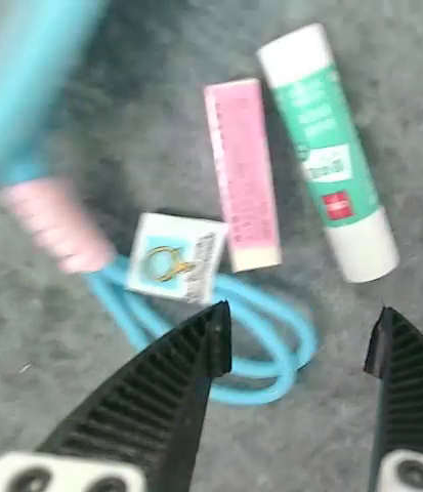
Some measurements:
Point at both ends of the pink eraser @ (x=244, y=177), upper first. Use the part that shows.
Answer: (x=228, y=81) and (x=258, y=267)
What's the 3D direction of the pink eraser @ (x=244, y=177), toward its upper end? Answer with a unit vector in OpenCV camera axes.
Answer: x=-0.18, y=-0.94, z=-0.29
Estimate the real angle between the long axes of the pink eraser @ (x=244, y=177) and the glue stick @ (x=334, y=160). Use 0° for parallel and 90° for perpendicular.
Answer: 14 deg
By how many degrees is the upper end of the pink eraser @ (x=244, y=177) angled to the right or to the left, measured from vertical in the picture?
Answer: left by 9 deg
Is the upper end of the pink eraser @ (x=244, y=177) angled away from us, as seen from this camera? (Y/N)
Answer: N
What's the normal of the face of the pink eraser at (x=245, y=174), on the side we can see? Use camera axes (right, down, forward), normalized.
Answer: x=-0.08, y=0.30, z=-0.95
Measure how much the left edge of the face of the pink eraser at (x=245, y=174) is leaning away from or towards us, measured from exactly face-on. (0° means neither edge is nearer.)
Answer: away by 1 deg
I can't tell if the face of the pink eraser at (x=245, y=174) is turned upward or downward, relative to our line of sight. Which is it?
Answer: down
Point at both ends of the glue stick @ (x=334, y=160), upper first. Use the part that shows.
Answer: (x=289, y=33) and (x=376, y=278)
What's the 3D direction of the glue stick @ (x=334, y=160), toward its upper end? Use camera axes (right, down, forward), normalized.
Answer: x=-0.41, y=-0.88, z=-0.24
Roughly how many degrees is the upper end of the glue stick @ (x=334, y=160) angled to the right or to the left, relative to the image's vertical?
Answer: left by 19 deg
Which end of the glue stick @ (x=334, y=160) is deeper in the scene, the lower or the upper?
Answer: lower
